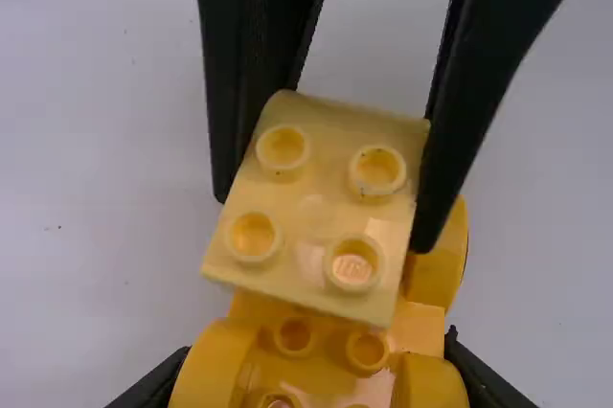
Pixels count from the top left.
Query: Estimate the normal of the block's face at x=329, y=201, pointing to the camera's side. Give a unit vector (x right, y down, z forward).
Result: (-0.03, -0.41, -0.91)
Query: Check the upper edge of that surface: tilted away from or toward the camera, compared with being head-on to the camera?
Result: Away.
